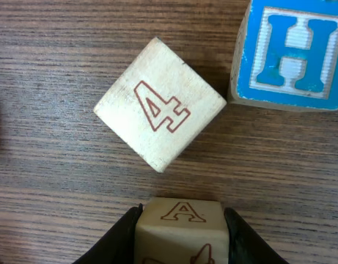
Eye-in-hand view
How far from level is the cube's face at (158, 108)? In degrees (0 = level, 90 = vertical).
1°

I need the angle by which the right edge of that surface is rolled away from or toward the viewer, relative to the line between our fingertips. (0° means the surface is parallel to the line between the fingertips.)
4° toward

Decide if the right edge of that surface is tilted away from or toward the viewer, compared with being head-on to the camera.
Toward

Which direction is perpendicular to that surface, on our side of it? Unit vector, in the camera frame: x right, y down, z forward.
[-0.14, 0.08, -0.99]

